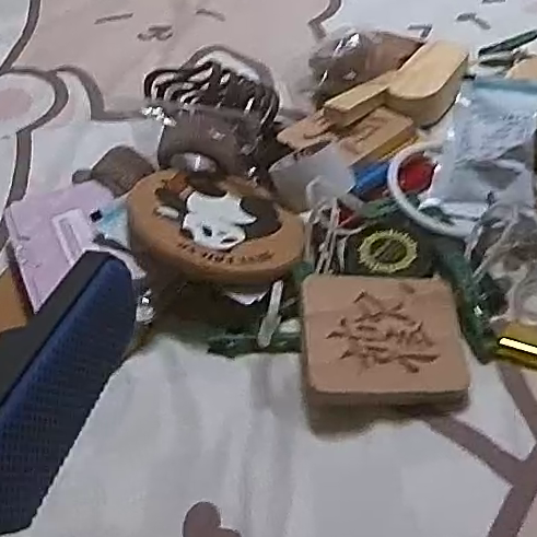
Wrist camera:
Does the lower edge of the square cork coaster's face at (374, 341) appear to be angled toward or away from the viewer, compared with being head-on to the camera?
toward
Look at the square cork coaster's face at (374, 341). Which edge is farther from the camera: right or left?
right
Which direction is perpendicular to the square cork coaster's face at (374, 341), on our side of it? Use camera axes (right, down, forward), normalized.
[0.11, -0.56, -0.82]
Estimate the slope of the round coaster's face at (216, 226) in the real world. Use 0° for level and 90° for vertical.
25 degrees
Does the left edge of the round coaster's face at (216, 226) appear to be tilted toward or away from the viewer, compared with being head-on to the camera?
toward
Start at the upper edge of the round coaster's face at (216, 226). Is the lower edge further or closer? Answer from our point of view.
closer
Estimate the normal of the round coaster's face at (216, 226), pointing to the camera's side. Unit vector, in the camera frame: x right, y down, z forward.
[0.24, -0.79, -0.56]
